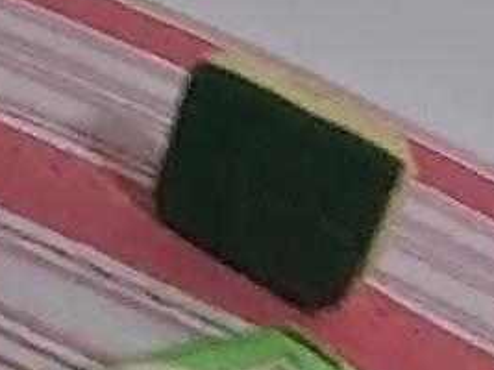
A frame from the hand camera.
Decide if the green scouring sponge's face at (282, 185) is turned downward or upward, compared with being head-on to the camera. downward
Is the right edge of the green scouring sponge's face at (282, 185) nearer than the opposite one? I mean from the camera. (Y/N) Y
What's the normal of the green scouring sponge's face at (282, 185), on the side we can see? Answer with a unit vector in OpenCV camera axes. (-0.30, 0.23, -0.92)
